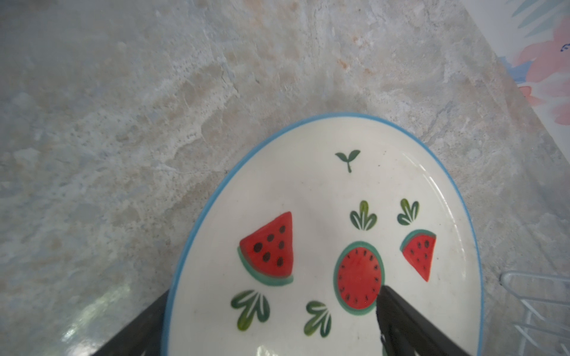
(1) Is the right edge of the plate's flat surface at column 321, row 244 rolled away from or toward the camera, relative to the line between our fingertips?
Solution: Away
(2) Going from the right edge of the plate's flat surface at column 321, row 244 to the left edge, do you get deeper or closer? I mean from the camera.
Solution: Closer
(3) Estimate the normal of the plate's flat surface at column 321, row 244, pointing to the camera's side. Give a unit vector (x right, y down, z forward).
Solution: [0.37, -0.09, -0.93]
